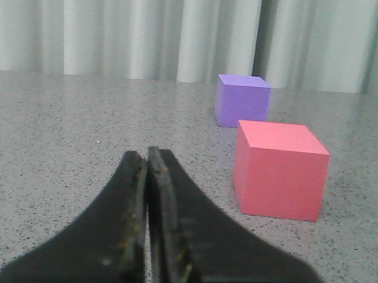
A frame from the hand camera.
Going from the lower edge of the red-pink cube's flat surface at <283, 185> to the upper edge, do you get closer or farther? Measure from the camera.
closer
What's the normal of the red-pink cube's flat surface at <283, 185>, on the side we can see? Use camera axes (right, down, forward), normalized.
(-0.02, 0.40, -0.92)
